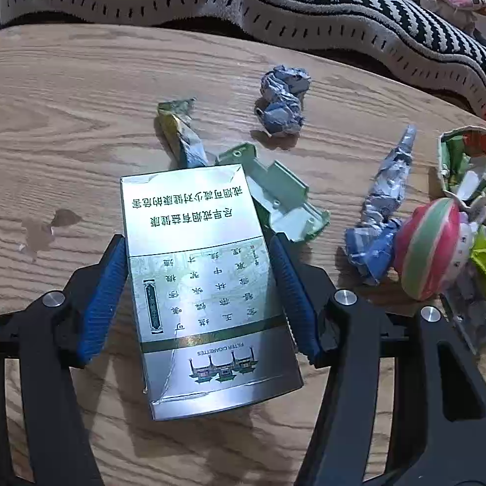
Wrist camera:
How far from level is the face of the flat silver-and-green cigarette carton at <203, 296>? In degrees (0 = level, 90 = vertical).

5 degrees

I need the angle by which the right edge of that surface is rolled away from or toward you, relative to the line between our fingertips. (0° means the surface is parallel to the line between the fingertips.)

3 degrees away from me

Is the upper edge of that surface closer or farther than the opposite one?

farther

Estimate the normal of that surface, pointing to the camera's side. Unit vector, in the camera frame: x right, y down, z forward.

(0.20, -0.37, -0.91)

